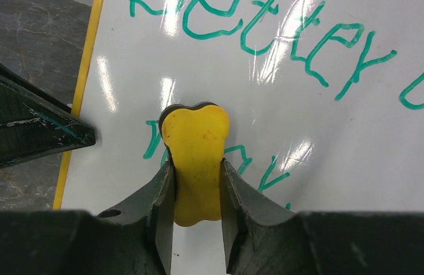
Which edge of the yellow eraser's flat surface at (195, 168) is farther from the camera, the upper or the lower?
lower
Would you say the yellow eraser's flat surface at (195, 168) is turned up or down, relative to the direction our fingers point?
up
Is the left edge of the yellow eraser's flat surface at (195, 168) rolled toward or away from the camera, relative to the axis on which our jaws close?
toward
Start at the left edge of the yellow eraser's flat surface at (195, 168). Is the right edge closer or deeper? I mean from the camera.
deeper
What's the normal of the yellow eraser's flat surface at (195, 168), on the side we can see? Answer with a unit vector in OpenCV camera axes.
x=0.24, y=0.20, z=-0.95
